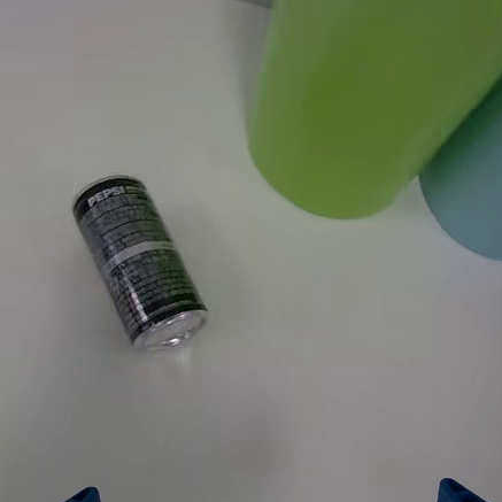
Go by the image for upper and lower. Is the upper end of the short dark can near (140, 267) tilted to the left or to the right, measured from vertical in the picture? left
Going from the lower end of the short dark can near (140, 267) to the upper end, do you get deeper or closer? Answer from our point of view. deeper
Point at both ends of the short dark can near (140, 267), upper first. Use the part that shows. (98, 181) and (179, 343)
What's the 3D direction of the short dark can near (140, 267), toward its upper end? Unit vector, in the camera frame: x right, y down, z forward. [-0.45, -0.81, 0.37]
